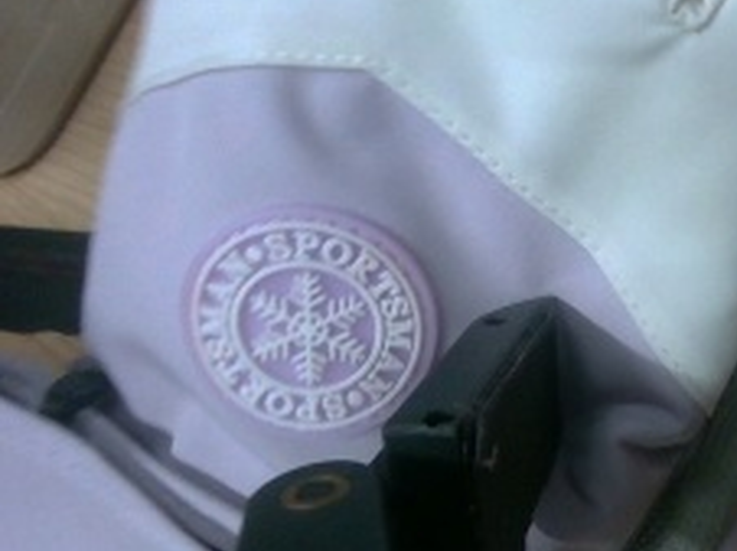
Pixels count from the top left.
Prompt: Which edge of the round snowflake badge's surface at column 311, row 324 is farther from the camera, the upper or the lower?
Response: the lower edge

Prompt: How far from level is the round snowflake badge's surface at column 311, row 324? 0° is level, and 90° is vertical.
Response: 32 degrees

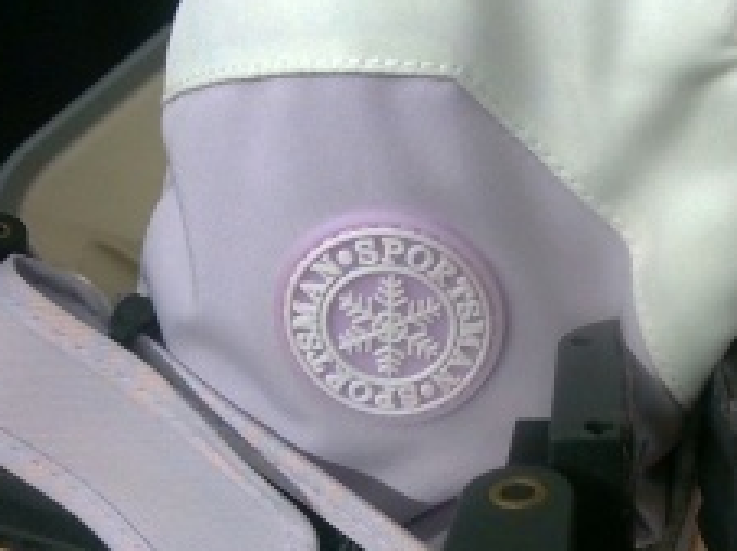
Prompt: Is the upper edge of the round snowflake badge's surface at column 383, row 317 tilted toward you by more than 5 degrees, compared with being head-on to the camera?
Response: yes

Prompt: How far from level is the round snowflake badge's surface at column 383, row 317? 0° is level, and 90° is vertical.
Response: 54 degrees

